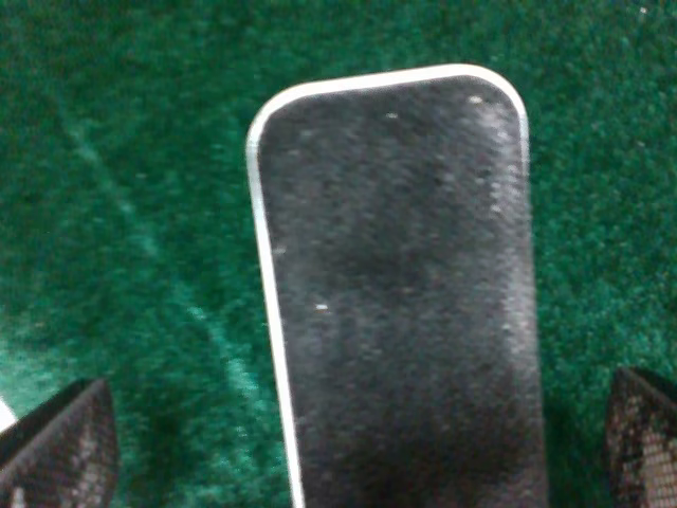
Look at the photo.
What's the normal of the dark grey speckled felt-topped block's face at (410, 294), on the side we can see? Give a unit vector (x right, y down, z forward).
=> x=-0.01, y=0.18, z=-0.98
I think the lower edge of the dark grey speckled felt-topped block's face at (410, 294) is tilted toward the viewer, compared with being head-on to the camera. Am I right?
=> no
